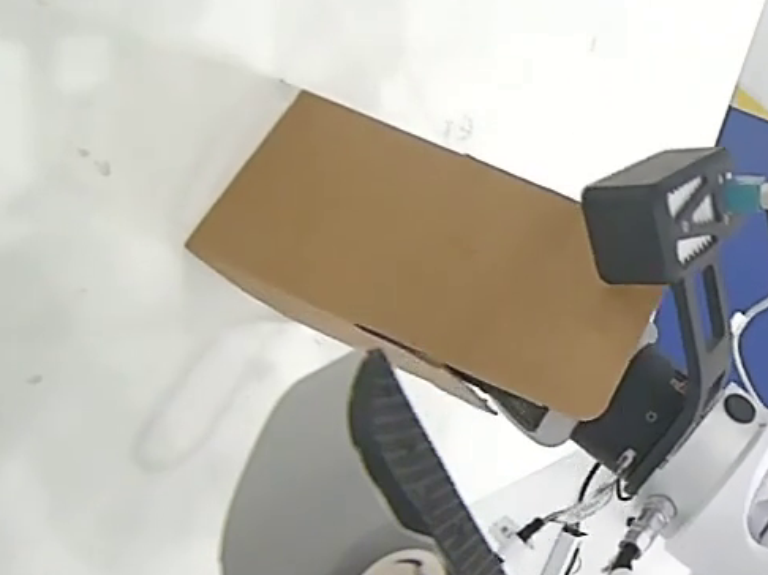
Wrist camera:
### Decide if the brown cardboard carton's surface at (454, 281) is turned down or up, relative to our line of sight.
Up.

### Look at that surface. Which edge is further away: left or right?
The left edge.

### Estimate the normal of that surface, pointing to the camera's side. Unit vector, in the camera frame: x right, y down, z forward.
x=-0.43, y=-0.35, z=-0.84

